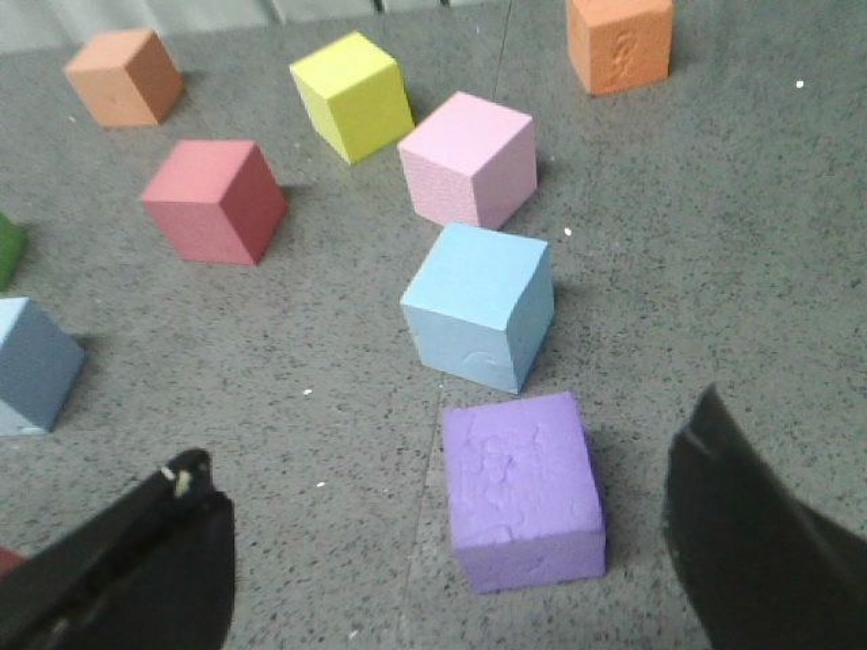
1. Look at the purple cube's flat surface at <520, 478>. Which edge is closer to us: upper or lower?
Lower.
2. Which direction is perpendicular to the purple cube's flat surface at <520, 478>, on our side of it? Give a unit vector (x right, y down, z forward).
x=-0.17, y=-0.60, z=-0.78
